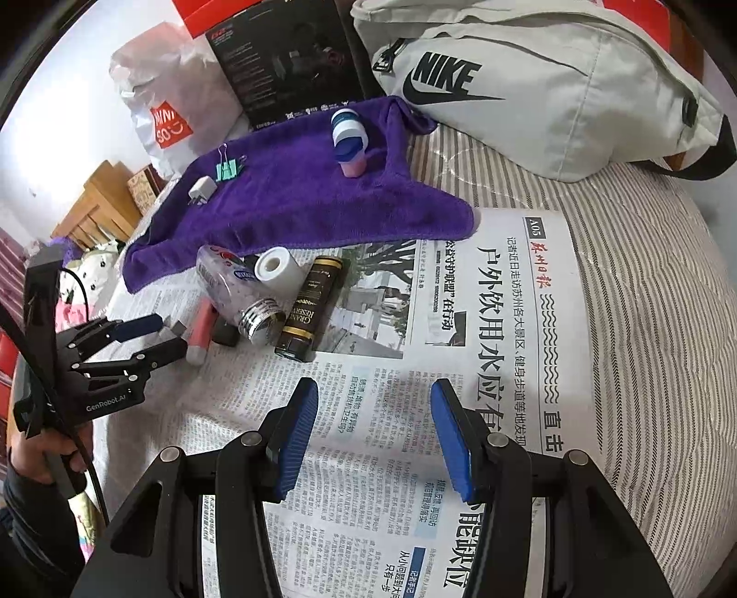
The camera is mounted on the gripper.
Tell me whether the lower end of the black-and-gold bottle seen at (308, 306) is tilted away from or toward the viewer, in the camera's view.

toward

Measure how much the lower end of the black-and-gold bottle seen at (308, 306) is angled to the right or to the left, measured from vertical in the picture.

23° left

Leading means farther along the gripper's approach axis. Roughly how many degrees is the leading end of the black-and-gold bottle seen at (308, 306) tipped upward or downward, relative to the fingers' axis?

51° up

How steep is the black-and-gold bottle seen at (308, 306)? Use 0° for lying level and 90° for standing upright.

1°

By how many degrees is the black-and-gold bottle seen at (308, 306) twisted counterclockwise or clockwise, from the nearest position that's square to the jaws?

21° CW

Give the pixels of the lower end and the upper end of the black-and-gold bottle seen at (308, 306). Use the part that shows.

(287, 358) and (331, 254)

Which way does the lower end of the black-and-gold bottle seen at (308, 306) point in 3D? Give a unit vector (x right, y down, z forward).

[-0.29, 0.85, -0.43]

